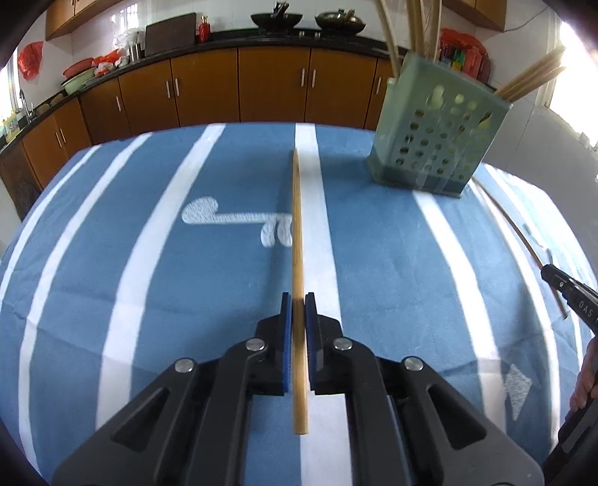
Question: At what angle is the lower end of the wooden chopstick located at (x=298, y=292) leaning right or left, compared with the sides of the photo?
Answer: 1 deg right

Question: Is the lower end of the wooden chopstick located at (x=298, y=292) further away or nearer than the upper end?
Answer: nearer

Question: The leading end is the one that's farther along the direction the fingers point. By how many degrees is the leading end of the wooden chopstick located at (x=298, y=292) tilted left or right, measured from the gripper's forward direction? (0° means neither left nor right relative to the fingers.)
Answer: 1 deg left

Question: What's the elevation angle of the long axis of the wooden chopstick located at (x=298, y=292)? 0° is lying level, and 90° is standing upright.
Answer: 1 deg

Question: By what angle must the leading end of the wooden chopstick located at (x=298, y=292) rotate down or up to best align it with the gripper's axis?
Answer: turn it 35 deg down

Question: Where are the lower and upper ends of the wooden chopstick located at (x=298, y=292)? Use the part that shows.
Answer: (x=302, y=434) and (x=295, y=148)

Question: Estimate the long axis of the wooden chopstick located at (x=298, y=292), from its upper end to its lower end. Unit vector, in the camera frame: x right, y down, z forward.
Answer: x=0.02, y=0.77, z=-0.64

